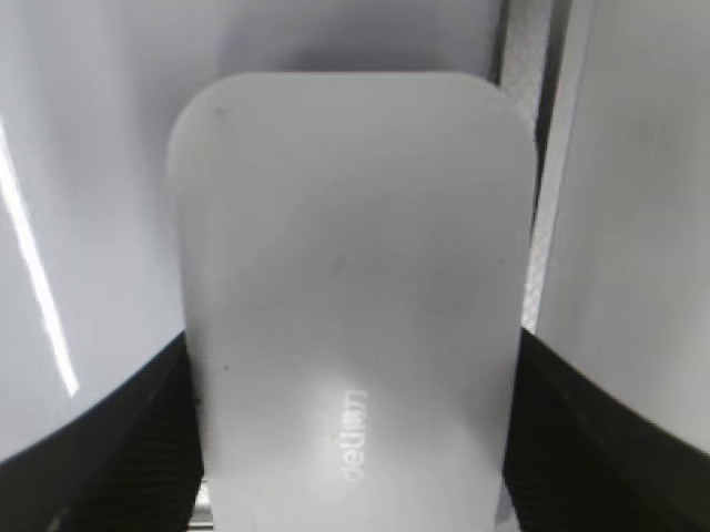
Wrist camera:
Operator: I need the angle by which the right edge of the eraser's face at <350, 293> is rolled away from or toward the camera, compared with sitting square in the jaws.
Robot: 1 deg toward.
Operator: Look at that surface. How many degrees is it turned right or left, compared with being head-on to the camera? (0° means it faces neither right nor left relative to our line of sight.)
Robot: 0 deg.
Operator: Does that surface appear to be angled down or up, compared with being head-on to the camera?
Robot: Down.
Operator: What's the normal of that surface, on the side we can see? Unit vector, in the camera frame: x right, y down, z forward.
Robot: (0.01, 0.34, -0.94)
